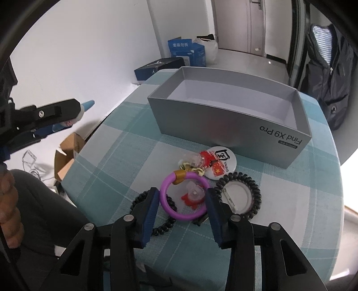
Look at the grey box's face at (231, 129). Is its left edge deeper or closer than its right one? deeper
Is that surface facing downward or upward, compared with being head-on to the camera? down
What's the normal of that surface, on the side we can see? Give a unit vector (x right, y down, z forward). (-0.43, 0.76, -0.49)
